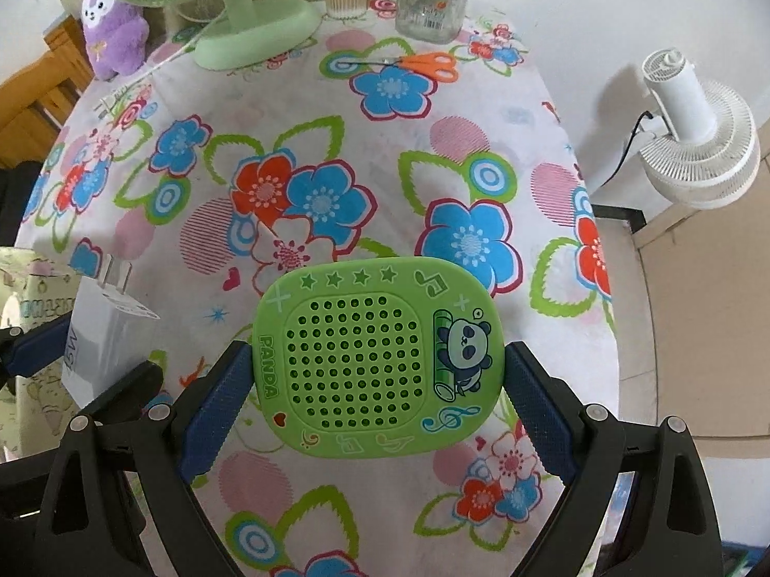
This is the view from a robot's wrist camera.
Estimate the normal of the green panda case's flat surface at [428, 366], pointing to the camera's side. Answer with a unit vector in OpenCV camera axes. (0.00, -0.11, -0.99)
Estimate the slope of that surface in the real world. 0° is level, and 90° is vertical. 8°
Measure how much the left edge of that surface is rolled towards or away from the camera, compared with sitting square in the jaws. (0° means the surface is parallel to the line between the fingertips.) 1° away
